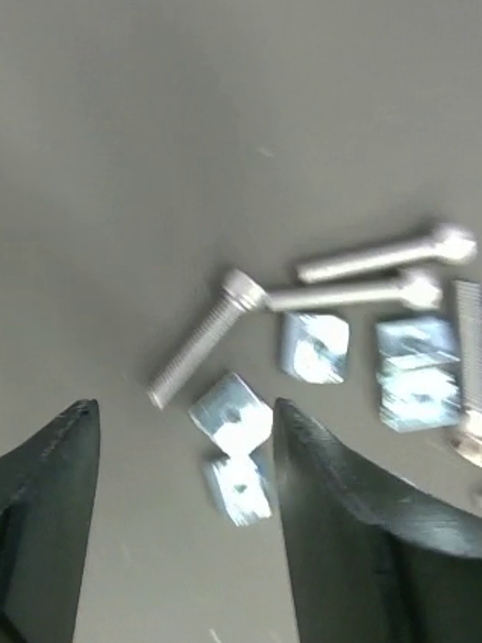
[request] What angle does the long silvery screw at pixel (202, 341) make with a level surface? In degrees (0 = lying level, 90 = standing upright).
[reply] 0°
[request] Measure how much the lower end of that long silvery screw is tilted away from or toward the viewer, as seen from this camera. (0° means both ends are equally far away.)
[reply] Away by 7°
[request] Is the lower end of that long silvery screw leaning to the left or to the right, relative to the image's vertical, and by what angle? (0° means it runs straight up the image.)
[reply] Left by 40°
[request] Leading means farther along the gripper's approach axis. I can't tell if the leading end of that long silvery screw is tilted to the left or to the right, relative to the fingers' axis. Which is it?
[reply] Right
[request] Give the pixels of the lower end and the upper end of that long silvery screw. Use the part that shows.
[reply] (151, 402) and (253, 280)
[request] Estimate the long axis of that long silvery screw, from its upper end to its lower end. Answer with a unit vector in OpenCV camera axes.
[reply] x=-0.64, y=0.77, z=0.05
